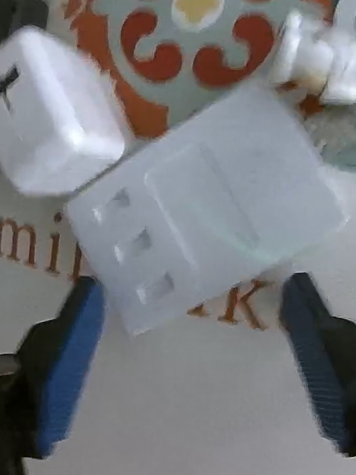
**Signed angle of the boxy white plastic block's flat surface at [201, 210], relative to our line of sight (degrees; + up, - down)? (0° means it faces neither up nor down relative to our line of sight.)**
-3

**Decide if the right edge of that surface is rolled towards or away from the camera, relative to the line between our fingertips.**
towards

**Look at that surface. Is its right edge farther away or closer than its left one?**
closer

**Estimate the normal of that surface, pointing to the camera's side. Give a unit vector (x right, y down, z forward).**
(-0.32, 0.12, -0.94)

